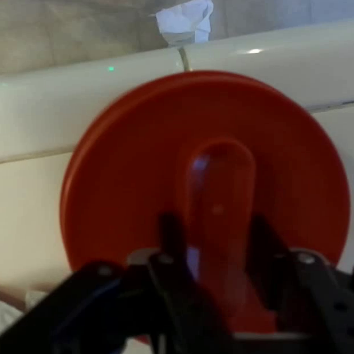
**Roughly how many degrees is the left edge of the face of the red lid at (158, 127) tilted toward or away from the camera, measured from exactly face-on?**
toward the camera by 6 degrees

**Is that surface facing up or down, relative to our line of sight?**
down

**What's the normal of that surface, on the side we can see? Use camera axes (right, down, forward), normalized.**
[0.15, 0.28, -0.95]

